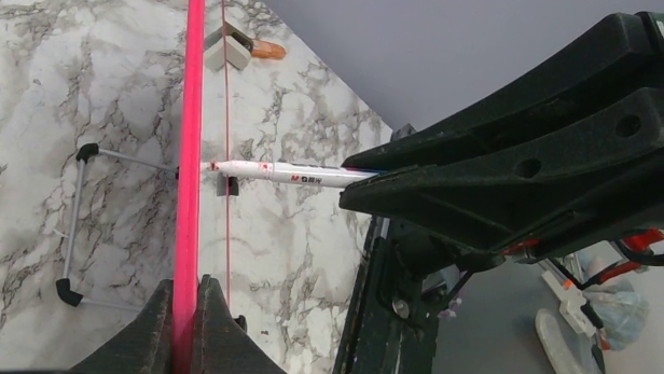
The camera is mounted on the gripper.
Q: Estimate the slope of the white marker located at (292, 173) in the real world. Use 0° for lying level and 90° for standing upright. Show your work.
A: Ends: right (378, 180); left (210, 166)
Axis, left to right (right, down, forward): [0.97, 0.10, 0.23]
Up: [0.70, -0.48, -0.54]
Result: 30°.
